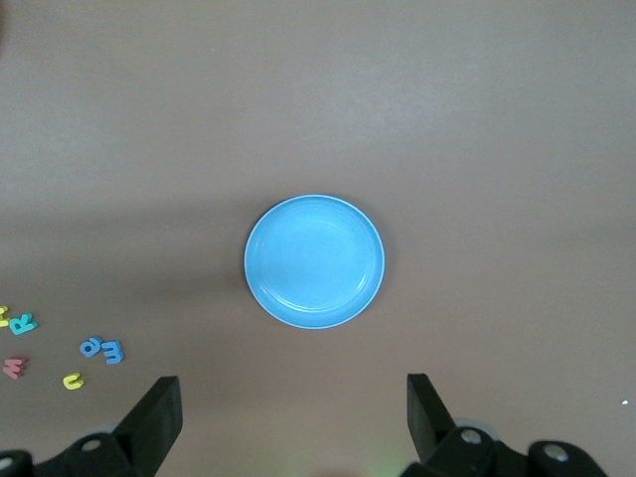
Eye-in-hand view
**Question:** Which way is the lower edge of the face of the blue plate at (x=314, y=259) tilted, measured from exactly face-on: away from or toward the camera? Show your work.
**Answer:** Normal (right, down, forward): [0.01, 0.23, -0.97]
Result: Away.

